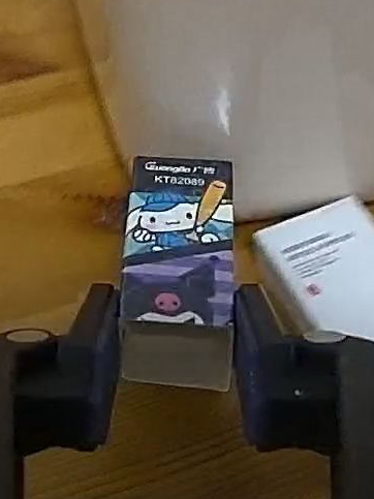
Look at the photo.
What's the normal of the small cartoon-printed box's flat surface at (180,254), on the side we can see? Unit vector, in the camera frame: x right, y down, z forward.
(0.05, -0.68, -0.73)

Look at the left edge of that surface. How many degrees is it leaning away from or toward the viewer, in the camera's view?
Toward by 3°.

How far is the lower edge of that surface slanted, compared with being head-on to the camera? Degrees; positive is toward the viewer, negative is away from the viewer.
43

